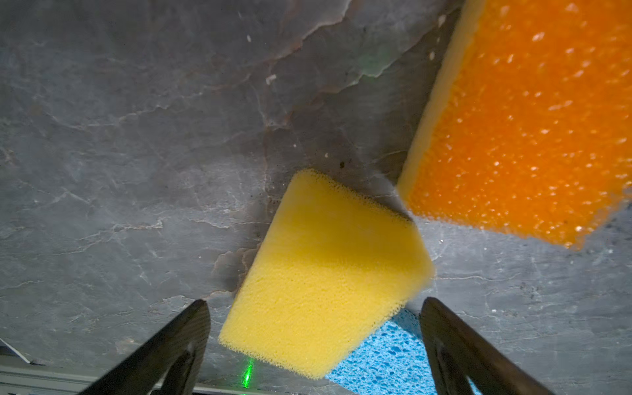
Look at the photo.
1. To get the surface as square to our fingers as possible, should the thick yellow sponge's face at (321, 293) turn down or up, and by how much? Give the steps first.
Normal (right, down, forward): (-0.08, 0.52, -0.85)
Fingers: (-0.01, -0.48, 0.87)
Result: Turn it 2° up.
